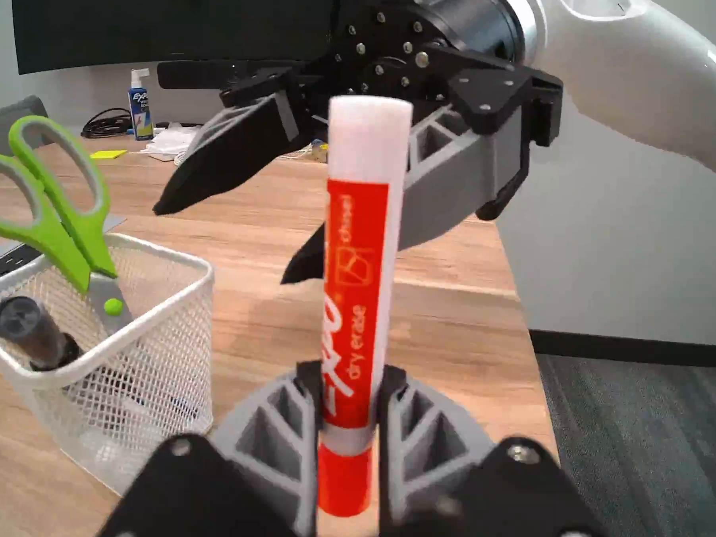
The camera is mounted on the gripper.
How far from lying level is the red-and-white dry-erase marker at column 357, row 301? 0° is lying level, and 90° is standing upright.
81°
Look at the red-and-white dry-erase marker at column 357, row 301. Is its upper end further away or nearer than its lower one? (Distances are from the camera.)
nearer
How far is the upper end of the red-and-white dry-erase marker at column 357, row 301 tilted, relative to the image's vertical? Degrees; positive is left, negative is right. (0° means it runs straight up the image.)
-4
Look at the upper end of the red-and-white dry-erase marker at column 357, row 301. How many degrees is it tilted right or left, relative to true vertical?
0°
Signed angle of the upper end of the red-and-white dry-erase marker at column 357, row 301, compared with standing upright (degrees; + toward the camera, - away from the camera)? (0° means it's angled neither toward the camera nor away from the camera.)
-9
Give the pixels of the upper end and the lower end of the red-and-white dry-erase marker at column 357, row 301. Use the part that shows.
column 371, row 96 and column 342, row 516
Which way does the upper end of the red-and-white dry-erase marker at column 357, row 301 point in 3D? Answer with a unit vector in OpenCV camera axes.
x=0.06, y=-0.94, z=-0.33
